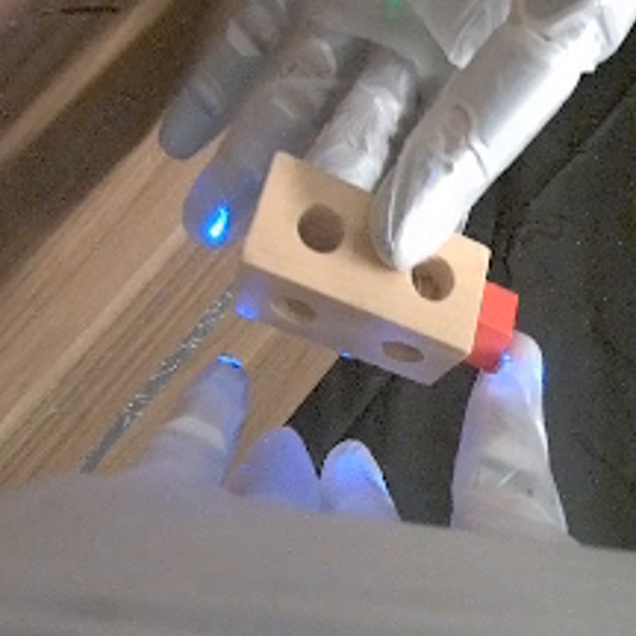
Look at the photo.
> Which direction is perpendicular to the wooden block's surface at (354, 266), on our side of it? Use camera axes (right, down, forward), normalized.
[0.02, -0.31, -0.95]
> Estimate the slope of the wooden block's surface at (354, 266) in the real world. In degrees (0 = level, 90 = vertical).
82°
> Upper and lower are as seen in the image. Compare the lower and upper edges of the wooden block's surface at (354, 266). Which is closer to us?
the lower edge
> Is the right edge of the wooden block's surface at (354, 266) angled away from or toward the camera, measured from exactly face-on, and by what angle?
away from the camera by 5°
